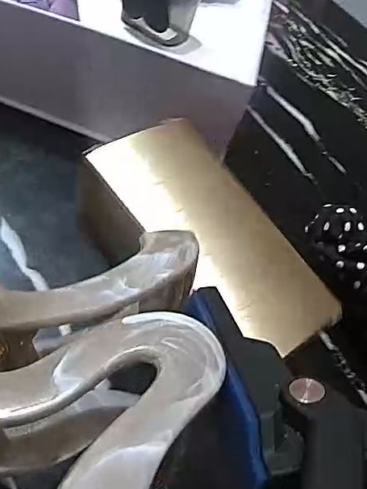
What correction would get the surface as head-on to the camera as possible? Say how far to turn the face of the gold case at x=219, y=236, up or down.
turn it down by 35 deg
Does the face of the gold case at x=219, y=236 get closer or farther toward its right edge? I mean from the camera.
farther
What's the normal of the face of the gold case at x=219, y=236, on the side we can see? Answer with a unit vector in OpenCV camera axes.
[0.28, -0.52, -0.80]
